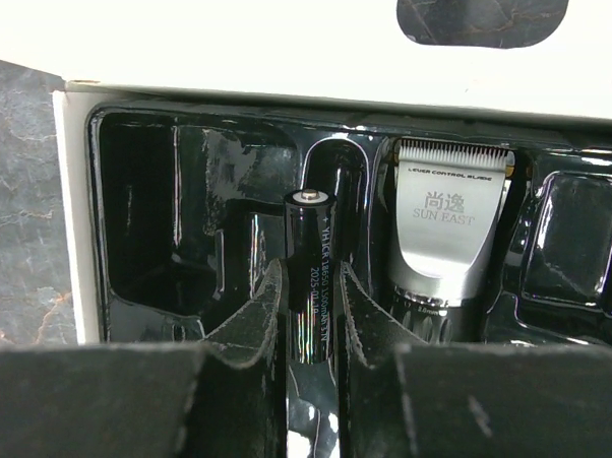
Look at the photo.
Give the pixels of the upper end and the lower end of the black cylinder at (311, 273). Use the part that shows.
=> (311, 189) and (310, 363)
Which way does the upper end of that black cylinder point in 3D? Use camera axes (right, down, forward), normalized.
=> [0.00, -0.92, -0.40]
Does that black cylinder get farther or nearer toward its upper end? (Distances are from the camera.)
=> nearer
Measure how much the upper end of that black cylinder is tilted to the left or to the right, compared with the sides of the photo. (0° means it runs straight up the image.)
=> 0 deg
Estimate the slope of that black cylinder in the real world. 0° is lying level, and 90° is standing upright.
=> 2 deg
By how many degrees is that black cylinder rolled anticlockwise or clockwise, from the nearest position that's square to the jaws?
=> 1 deg clockwise
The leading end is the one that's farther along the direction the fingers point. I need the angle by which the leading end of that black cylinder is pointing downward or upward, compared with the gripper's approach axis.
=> 62 deg up
